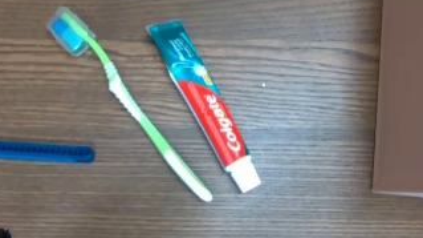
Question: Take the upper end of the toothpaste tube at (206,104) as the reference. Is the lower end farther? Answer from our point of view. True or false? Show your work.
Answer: Ends: lower (252,188); upper (160,20)
Axis, upper to lower (right, down, forward): x=0.47, y=0.87, z=-0.17
Result: False.

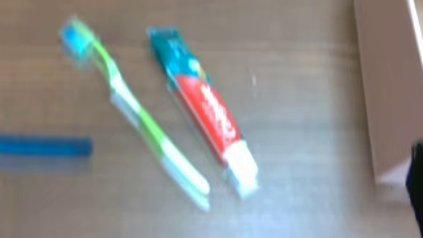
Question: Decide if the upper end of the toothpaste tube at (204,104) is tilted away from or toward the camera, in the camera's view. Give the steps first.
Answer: Ends: upper (156,25); lower (256,190)
Axis, lower to upper (right, down, forward): x=-0.50, y=-0.81, z=0.30
Result: Away.

